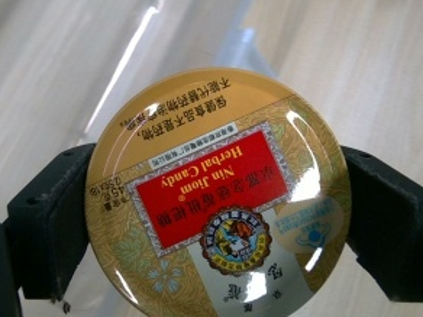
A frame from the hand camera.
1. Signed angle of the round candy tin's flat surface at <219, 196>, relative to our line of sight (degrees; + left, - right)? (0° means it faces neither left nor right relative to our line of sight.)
-8
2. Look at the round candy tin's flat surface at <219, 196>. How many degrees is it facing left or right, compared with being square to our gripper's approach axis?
2 deg right
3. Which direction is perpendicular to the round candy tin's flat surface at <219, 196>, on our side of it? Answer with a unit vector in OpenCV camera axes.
x=0.11, y=0.00, z=-0.99
